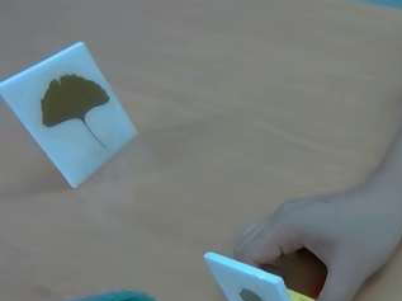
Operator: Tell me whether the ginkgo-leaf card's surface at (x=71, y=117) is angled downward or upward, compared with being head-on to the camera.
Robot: Downward.
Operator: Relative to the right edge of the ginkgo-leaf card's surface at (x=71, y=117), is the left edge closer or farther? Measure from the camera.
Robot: Closer.
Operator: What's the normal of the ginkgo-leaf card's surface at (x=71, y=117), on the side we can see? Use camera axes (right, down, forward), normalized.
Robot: [0.72, 0.20, -0.67]
